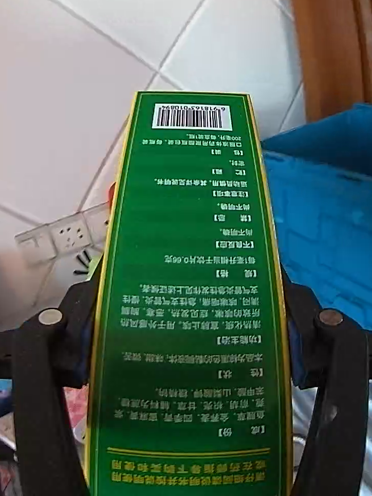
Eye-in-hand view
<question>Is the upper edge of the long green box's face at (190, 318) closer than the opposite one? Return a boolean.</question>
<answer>False</answer>
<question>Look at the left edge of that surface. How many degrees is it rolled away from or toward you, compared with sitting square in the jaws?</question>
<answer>Away by 3 degrees</answer>
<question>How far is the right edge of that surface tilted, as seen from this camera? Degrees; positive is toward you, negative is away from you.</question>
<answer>1</answer>
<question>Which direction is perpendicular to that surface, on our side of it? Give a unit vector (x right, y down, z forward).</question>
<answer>(-0.03, -0.46, -0.89)</answer>
